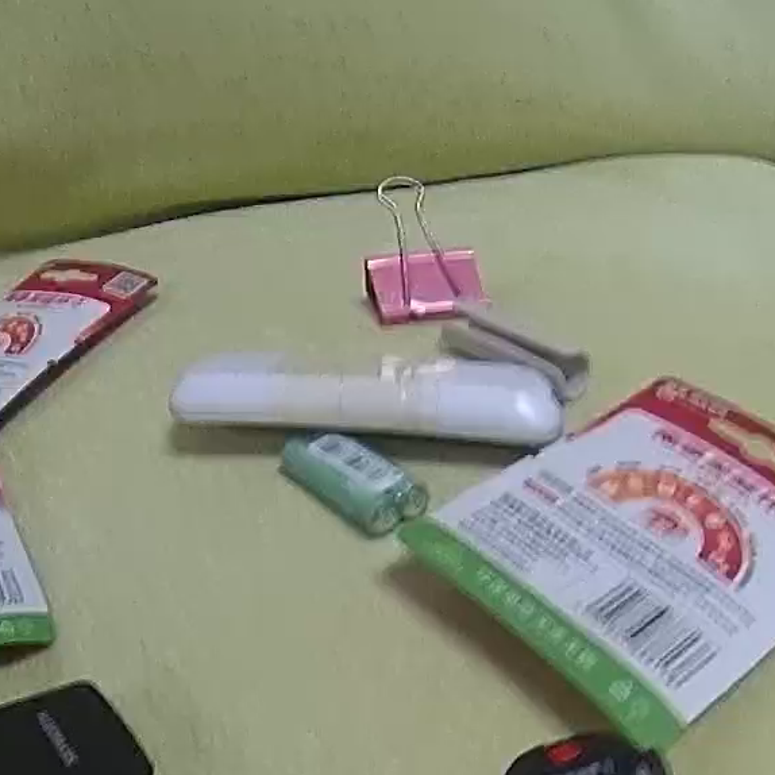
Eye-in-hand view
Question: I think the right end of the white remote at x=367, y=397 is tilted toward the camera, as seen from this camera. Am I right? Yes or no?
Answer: Yes.

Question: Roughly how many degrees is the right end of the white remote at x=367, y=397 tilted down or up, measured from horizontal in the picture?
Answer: 3 deg down.

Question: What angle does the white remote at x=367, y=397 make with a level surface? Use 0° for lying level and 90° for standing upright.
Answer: 5 deg.

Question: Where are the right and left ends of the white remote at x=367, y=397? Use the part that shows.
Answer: x=562, y=414 and x=169, y=393

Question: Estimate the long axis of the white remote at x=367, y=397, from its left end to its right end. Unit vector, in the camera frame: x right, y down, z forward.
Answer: (0.98, 0.00, -0.21)

